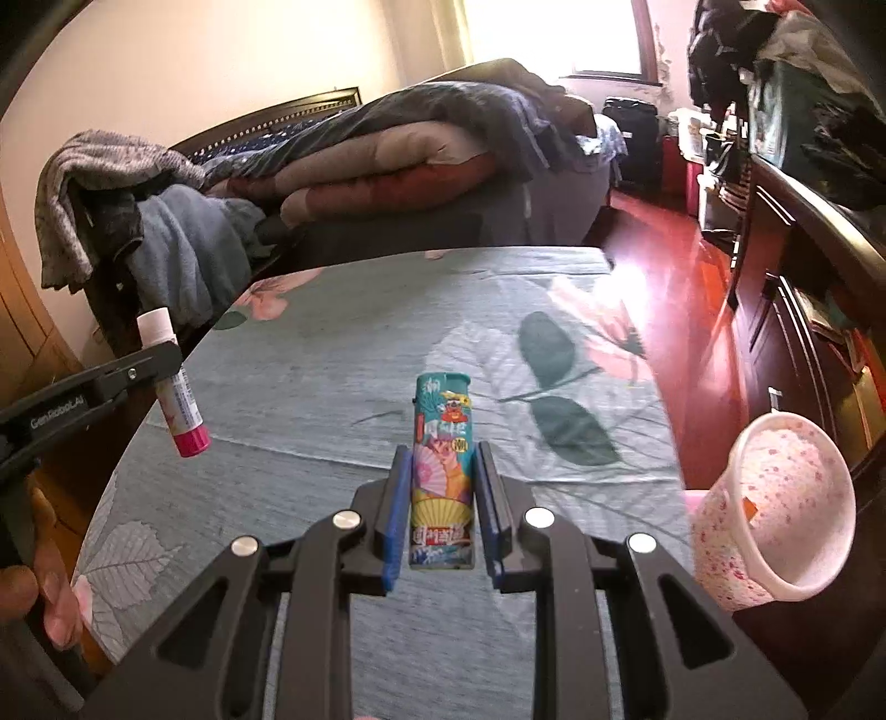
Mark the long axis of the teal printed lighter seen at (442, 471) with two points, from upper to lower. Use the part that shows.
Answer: (444, 372) and (439, 569)
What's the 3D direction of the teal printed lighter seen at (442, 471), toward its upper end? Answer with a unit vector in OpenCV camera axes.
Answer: (0.02, -0.77, 0.64)
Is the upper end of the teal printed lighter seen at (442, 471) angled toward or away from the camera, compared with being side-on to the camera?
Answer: Away.
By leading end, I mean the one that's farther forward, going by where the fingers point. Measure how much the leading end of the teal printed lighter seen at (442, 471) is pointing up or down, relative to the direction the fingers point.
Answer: Up by 37°.
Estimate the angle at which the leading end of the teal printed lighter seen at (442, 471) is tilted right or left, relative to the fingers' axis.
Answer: Right by 1°.
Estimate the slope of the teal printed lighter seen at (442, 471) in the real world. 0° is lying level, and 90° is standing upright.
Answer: 7°.
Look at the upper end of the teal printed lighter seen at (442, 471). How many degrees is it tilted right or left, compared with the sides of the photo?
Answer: Right by 2°.
